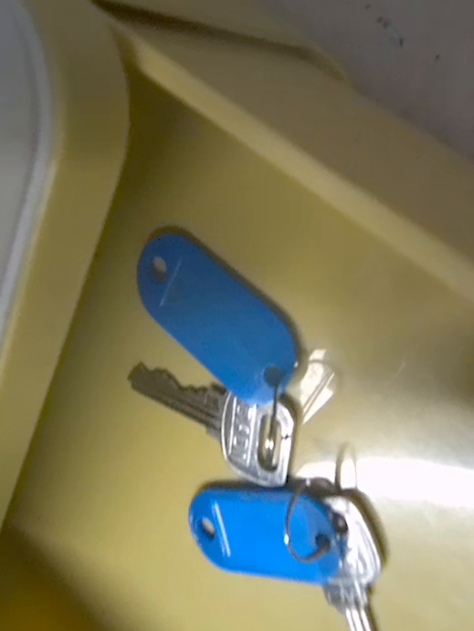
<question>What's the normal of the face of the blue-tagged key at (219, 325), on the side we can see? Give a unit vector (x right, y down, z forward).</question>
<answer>(-0.55, 0.20, -0.81)</answer>
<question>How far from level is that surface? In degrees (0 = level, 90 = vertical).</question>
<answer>4 deg</answer>
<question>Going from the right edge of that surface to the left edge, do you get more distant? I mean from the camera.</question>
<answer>yes</answer>
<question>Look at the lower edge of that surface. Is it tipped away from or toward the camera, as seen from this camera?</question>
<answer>away</answer>
